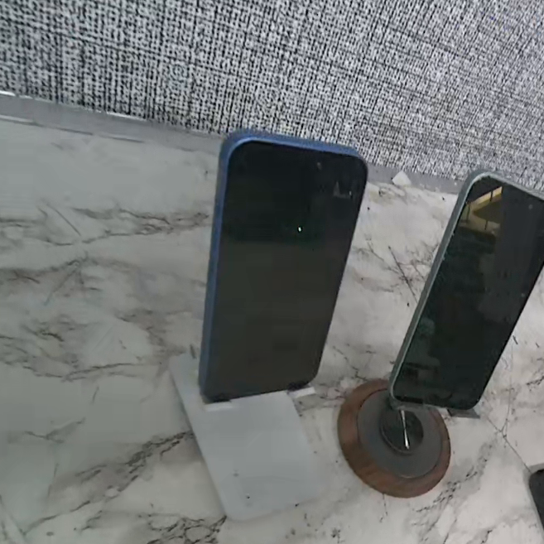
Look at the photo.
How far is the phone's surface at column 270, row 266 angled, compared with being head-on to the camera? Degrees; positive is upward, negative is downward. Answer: -36
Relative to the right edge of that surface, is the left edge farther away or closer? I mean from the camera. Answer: closer
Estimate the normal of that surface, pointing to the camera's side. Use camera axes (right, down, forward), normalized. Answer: x=0.38, y=0.55, z=-0.74
